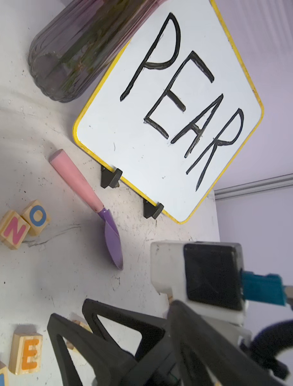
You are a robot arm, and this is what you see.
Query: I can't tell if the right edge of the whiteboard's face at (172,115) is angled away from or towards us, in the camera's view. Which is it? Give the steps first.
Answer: Normal (right, down, forward): (0.63, 0.36, -0.69)
Result: Away from us.
